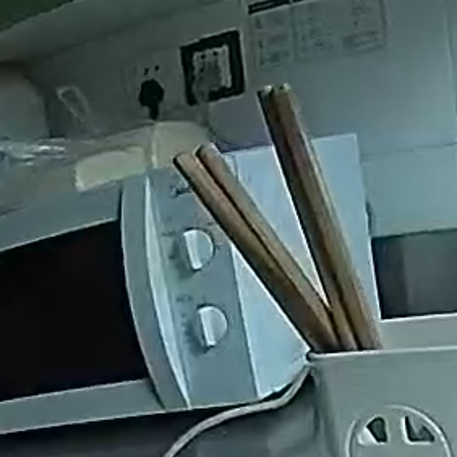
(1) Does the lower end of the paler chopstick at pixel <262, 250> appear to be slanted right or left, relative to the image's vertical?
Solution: Right
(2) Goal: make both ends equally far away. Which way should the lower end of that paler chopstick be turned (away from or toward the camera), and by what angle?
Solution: Turn it away from the camera by 6°
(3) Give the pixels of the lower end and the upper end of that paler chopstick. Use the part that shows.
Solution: <337, 354> and <188, 148>
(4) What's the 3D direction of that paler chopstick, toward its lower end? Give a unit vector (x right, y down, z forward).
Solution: [0.58, 0.80, -0.14]
